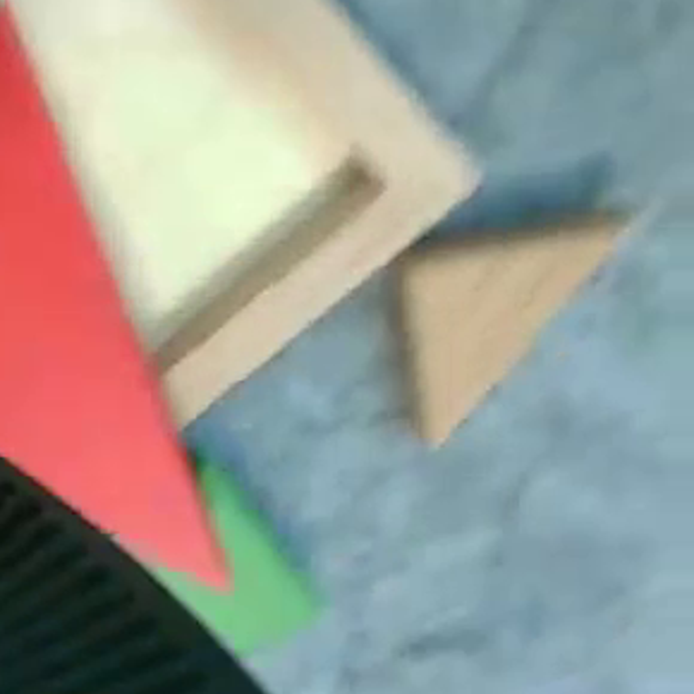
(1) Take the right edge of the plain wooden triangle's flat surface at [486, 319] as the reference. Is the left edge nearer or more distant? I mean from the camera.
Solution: nearer
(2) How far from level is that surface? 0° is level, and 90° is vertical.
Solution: 0°
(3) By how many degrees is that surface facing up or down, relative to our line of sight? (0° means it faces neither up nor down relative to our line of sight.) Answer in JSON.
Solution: {"direction": "down", "degrees": 27}
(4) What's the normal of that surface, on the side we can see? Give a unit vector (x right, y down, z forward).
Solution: x=0.32, y=0.43, z=-0.84
